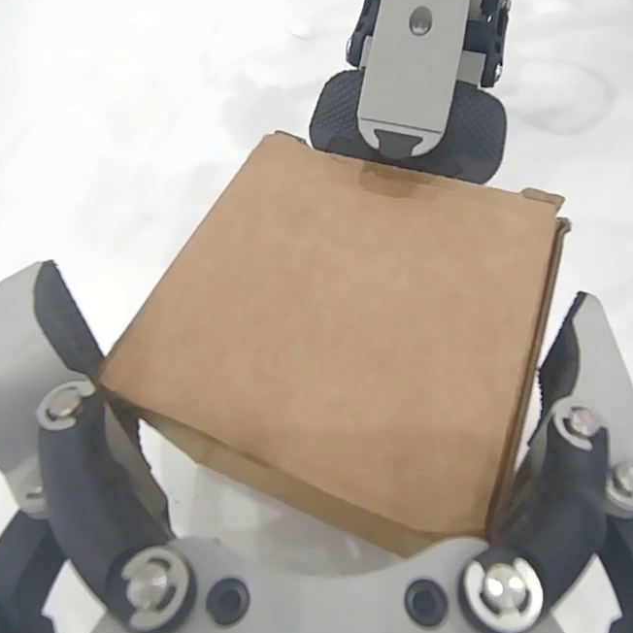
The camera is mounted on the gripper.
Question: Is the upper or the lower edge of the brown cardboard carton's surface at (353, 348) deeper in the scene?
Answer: upper

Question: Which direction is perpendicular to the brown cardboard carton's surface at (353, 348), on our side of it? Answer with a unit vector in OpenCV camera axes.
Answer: x=-0.01, y=-0.47, z=-0.88

